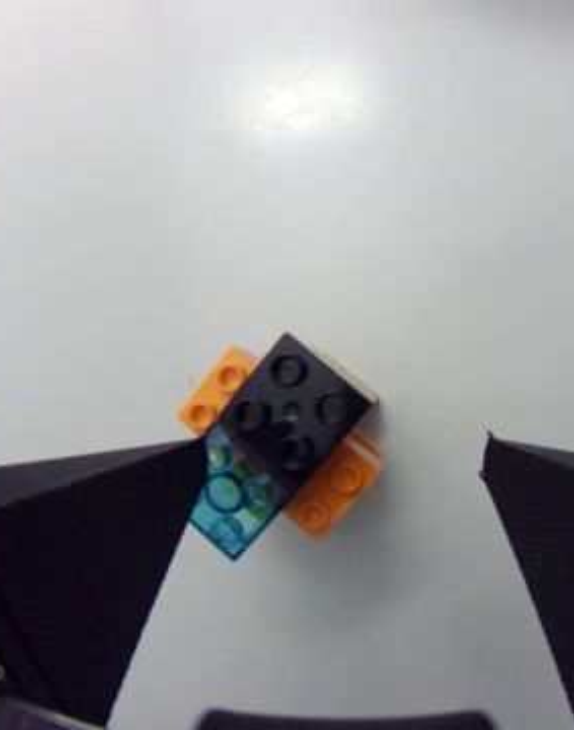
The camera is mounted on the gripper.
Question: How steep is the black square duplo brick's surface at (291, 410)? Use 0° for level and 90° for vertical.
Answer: 6°

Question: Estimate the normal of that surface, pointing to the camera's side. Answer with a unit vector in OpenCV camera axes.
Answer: [-0.11, -0.04, -0.99]

